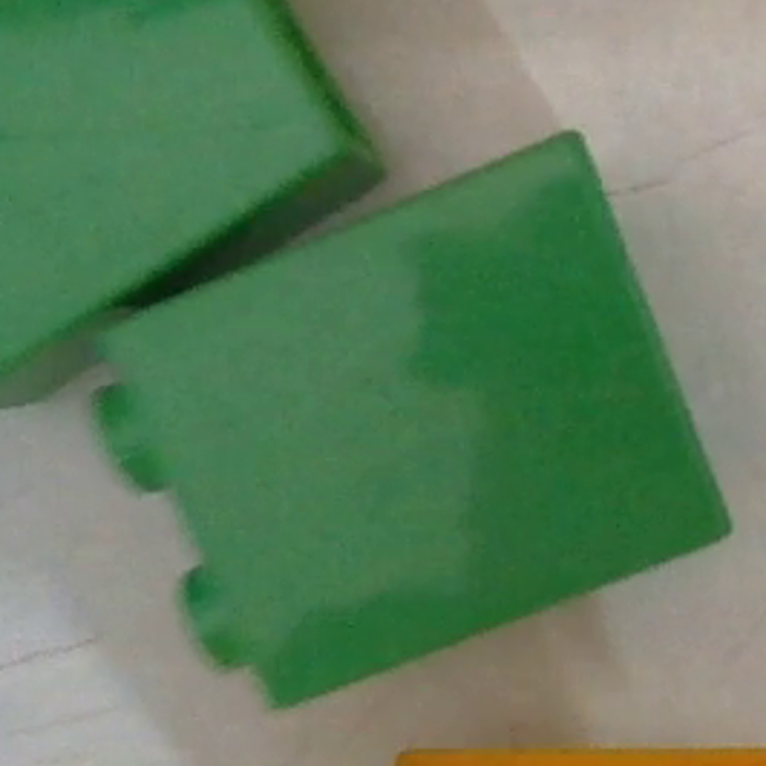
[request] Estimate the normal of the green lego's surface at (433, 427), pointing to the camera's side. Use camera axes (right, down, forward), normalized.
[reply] x=-0.19, y=0.04, z=-0.98
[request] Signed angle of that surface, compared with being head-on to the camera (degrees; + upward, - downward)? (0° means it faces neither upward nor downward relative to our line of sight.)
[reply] -4
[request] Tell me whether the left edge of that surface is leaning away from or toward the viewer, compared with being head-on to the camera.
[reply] Away from the viewer
